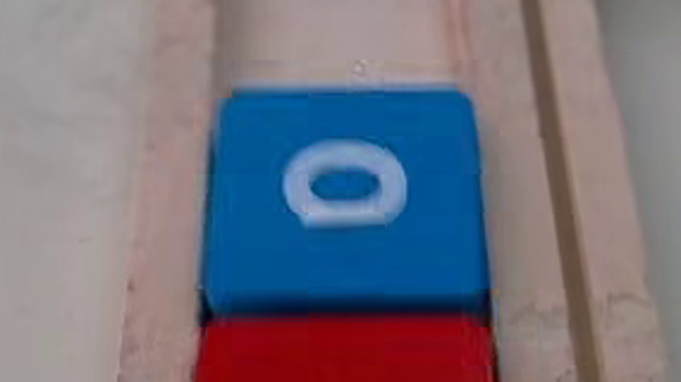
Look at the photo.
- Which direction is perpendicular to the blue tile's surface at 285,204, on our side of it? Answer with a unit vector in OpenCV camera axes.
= x=-0.15, y=-0.65, z=-0.75
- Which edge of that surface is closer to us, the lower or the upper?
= lower
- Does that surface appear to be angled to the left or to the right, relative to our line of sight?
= left
